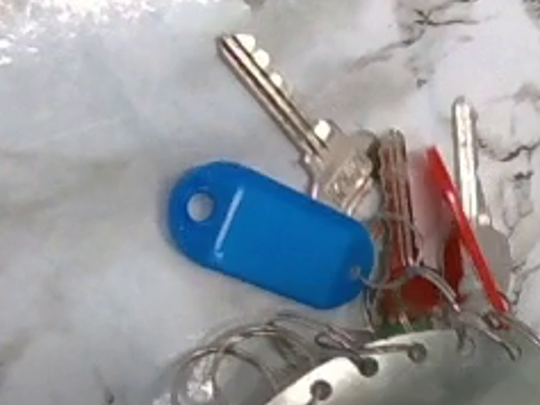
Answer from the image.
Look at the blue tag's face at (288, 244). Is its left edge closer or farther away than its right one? Closer.
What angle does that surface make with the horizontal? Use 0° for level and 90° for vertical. 4°.
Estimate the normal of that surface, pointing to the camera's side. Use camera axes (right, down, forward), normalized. x=0.48, y=0.06, z=-0.88
